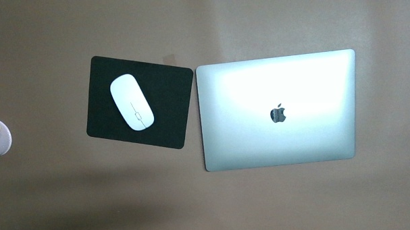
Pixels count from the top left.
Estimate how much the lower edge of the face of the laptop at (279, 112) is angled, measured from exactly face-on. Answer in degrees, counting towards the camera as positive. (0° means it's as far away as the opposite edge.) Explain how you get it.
Normal (right, down, forward): x=0.00, y=-0.01, z=-1.00
Result: 0
